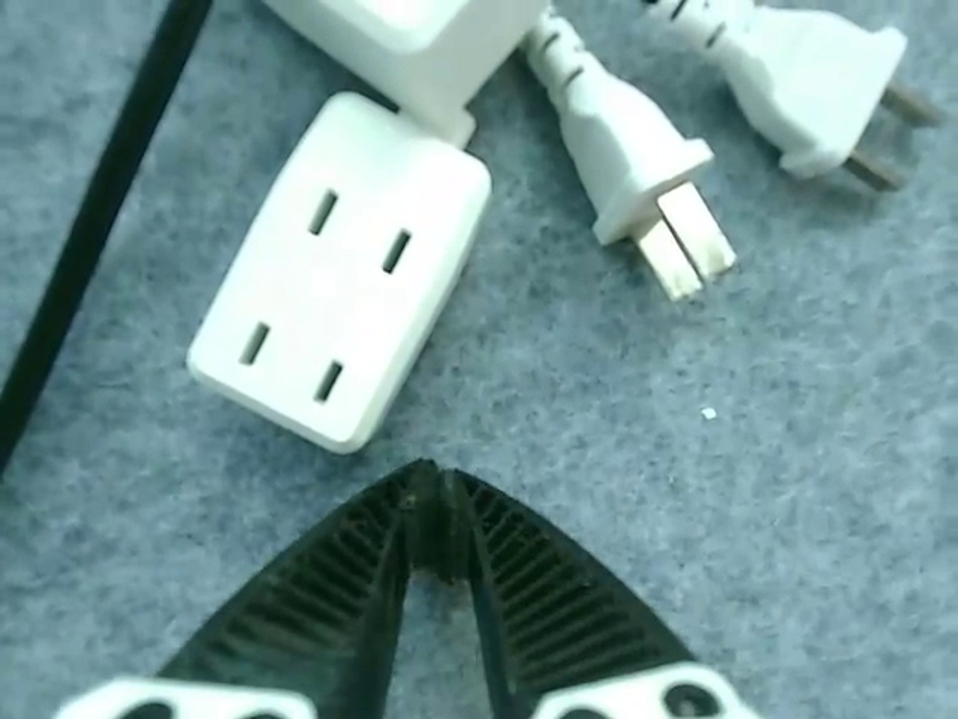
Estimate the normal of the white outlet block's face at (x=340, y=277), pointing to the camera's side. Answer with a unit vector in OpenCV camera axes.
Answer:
x=0.01, y=-0.01, z=-1.00
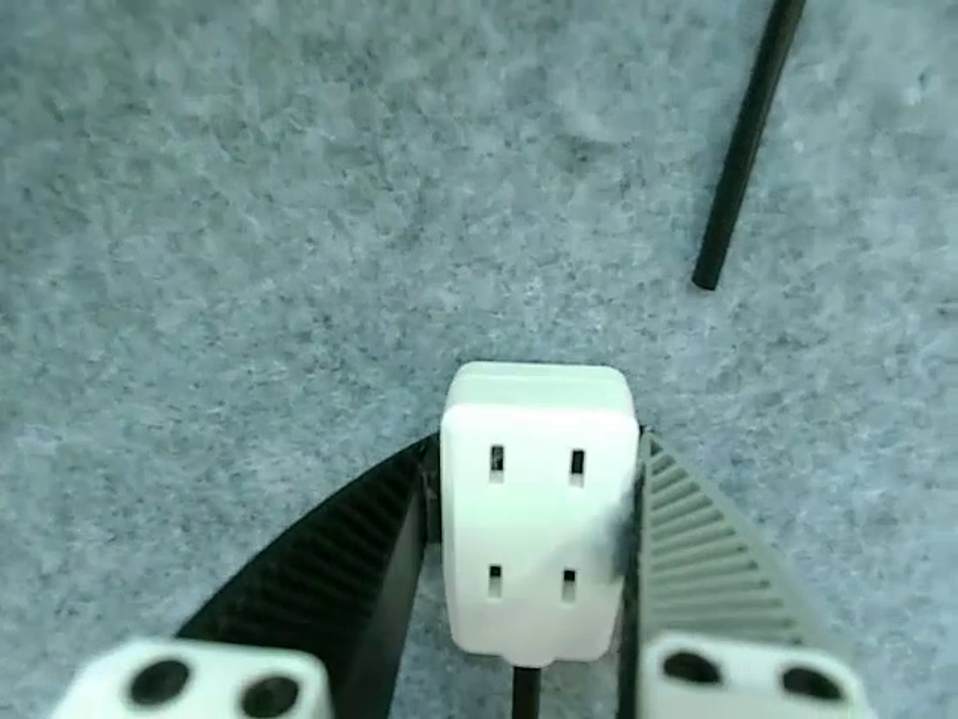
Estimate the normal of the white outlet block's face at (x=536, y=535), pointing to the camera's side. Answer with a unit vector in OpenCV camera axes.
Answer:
x=-0.05, y=0.36, z=-0.93
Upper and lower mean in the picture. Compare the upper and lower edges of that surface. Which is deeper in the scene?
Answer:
lower
